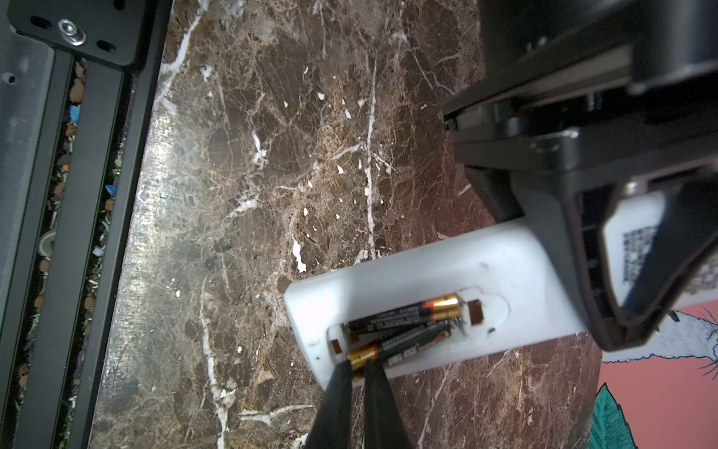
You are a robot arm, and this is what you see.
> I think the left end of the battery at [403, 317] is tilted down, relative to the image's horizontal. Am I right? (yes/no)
Yes.
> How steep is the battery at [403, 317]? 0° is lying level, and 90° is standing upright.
26 deg.
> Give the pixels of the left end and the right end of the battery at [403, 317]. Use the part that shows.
[348, 329] and [460, 305]
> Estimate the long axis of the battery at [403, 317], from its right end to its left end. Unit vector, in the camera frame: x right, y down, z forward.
(-0.97, 0.24, 0.10)
